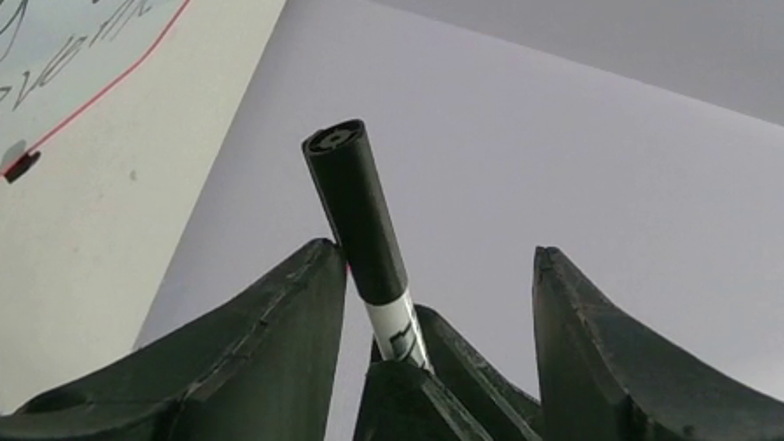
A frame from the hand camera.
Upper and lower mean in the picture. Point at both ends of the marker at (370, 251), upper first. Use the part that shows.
(329, 127) and (412, 377)
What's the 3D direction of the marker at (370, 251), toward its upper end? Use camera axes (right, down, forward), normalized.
x=-0.23, y=-0.75, z=-0.62
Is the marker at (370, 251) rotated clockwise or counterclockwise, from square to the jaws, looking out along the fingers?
Counterclockwise.
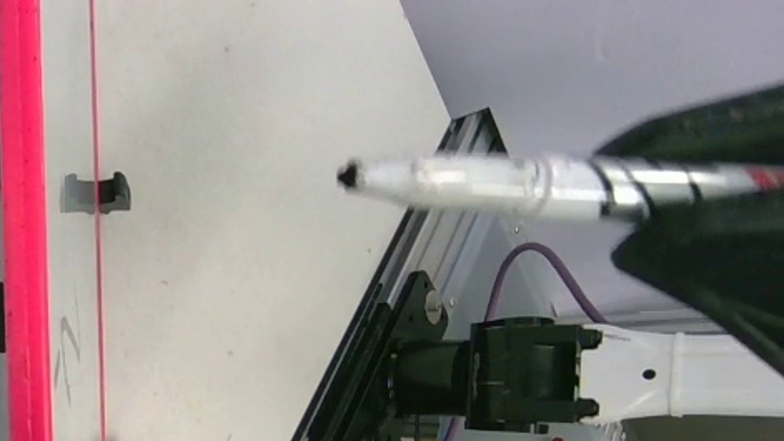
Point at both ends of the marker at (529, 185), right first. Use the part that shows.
(781, 192) and (337, 179)
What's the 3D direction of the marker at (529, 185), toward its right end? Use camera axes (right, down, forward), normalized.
x=0.91, y=0.07, z=0.40
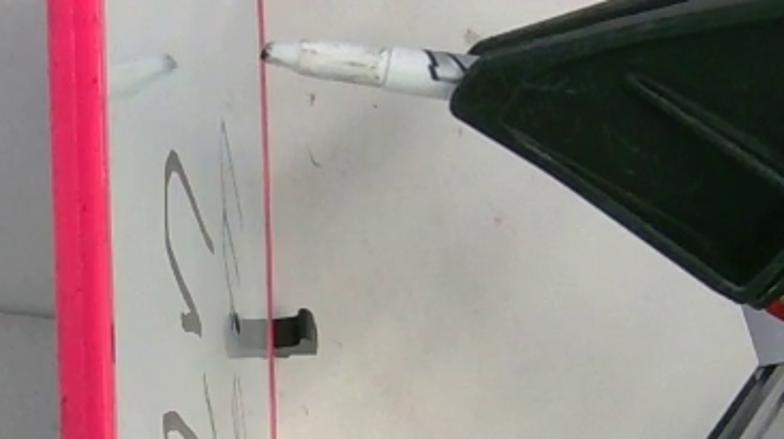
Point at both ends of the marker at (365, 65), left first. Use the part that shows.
(262, 51) and (470, 79)
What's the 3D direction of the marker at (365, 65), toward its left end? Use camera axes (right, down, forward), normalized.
x=-0.98, y=-0.19, z=0.03
